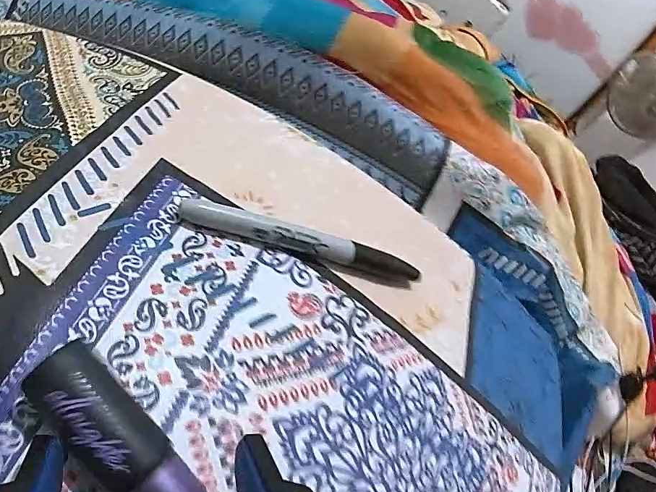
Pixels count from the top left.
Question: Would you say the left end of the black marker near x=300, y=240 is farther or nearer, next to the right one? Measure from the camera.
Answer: Nearer

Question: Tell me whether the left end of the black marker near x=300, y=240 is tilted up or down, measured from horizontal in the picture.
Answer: Up

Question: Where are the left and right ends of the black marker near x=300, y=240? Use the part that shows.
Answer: x=178, y=208 and x=419, y=278

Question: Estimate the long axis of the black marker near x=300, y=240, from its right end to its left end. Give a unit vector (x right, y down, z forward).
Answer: x=-0.83, y=-0.24, z=-0.50

